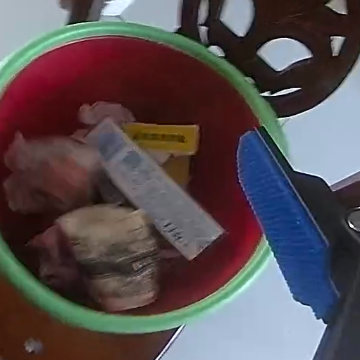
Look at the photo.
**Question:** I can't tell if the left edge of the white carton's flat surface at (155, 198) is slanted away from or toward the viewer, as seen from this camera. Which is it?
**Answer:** Away.

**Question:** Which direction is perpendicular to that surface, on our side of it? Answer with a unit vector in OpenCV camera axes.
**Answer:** [-0.22, -0.15, -0.96]

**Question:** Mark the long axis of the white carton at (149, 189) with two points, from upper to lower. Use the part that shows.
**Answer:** (93, 127) and (206, 250)

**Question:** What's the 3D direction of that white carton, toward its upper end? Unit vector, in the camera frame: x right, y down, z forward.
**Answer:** [-0.67, -0.70, 0.26]

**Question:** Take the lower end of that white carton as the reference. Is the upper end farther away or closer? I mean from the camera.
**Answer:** Farther away.

